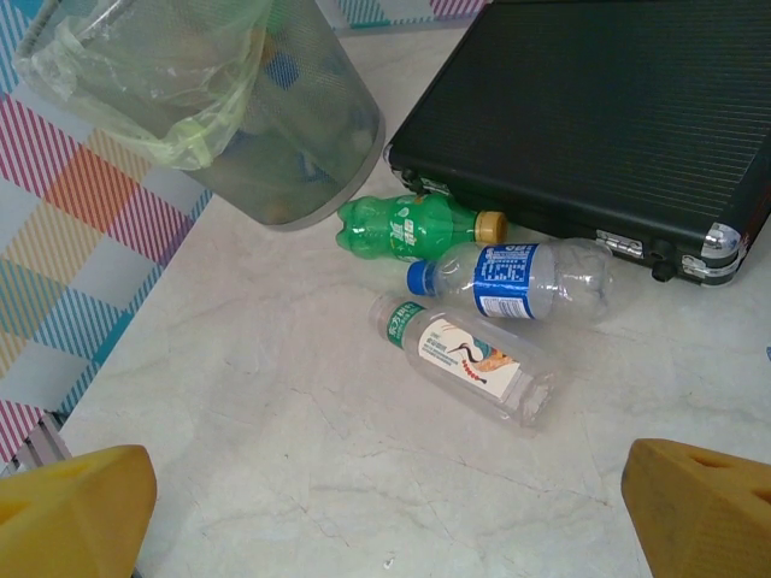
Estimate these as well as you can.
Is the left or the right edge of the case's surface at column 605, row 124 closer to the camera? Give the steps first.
Normal (right, down, forward): x=-0.49, y=-0.42, z=-0.76
Result: the right edge
